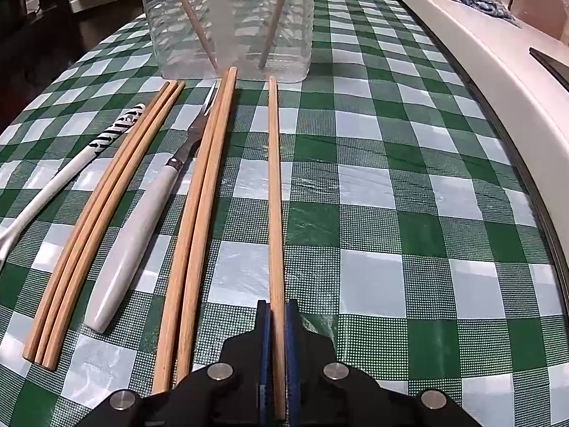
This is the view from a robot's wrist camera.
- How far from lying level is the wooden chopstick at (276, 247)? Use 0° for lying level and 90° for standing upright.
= 1 degree
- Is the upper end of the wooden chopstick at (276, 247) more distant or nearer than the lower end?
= More distant
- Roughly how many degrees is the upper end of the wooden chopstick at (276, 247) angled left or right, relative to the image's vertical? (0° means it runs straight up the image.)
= 1 degree left
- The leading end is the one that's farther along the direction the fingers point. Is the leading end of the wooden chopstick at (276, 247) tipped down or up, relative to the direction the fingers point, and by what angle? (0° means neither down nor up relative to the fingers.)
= 39 degrees up
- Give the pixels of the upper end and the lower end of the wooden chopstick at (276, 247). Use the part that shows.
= (272, 76) and (279, 419)
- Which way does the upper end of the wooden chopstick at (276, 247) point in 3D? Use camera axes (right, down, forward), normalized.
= x=-0.03, y=-0.77, z=0.64
